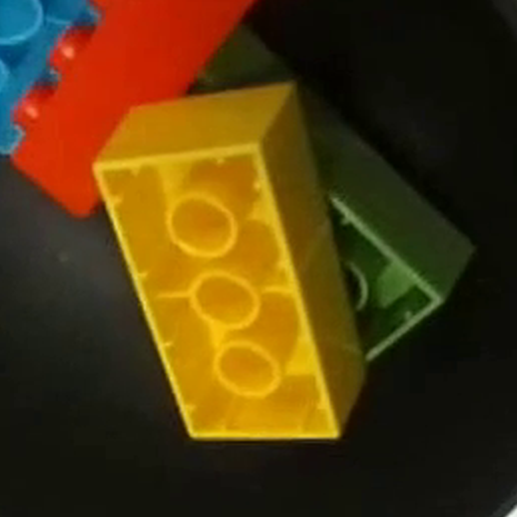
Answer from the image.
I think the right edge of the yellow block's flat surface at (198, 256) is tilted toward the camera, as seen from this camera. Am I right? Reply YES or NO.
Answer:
YES
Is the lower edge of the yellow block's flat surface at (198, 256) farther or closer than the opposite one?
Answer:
Farther.
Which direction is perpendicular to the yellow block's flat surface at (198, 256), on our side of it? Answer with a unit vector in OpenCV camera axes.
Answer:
(-0.33, 0.53, -0.78)
